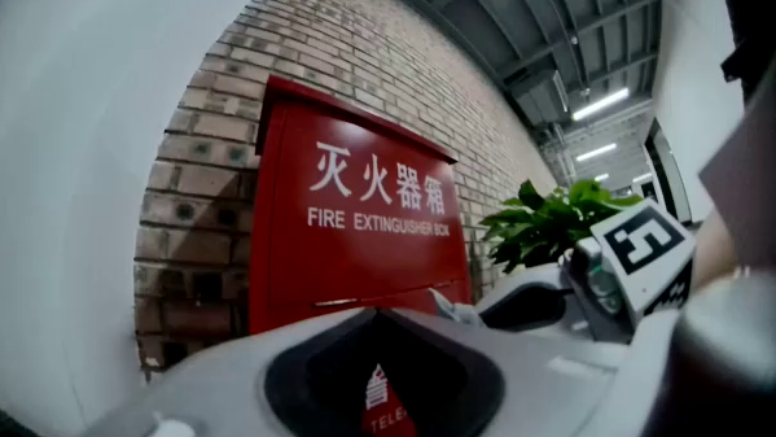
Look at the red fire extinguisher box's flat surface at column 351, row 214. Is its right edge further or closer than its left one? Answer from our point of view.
Further
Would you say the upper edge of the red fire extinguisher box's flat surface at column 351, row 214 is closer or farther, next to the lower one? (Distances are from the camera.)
Farther
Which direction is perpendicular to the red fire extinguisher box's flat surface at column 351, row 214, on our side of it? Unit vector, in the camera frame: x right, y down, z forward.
[0.63, -0.21, -0.75]
